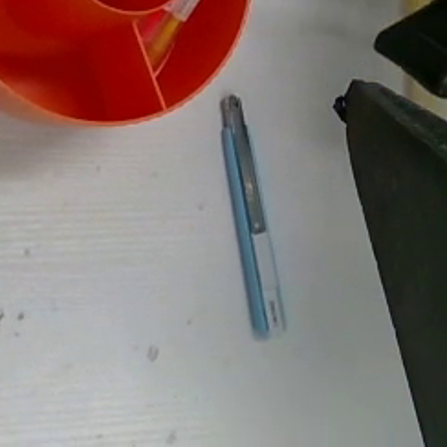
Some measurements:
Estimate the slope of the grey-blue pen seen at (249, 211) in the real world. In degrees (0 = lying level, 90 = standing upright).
2 degrees

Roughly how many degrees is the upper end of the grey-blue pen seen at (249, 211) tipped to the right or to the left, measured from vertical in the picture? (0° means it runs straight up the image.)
11 degrees left

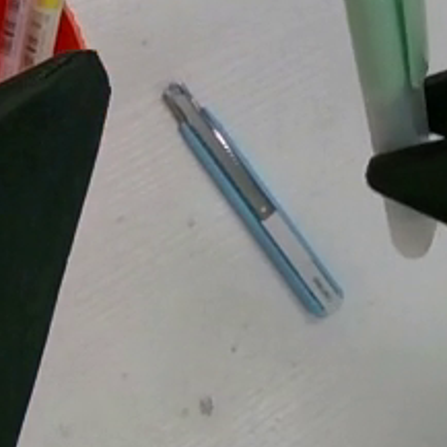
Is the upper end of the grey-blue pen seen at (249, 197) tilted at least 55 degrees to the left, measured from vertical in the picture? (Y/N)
N

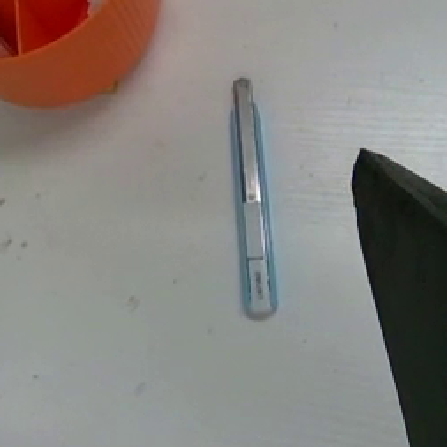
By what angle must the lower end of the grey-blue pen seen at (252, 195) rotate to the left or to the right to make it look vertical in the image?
Turn it 5 degrees left

